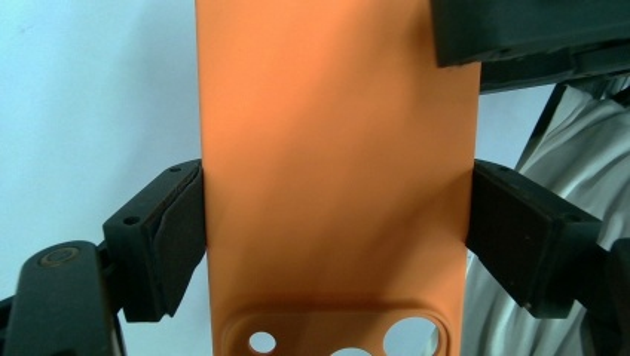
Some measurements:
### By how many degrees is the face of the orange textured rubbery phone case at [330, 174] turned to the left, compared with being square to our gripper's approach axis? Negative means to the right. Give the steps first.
Normal (right, down, forward): (0.03, 0.14, -0.99)
Fingers: (0.00, -0.32, 0.95)
Result: -2

